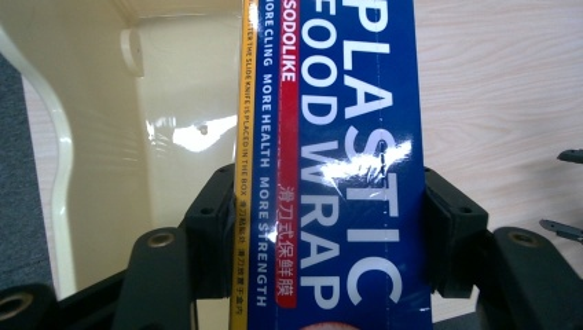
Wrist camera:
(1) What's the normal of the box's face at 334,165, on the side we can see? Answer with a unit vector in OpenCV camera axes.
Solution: (0.06, -0.19, -0.98)
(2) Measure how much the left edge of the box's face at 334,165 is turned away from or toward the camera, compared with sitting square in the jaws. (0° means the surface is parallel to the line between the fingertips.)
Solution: Toward by 4°
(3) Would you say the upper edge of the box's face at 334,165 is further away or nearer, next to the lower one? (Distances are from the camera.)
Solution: Further away
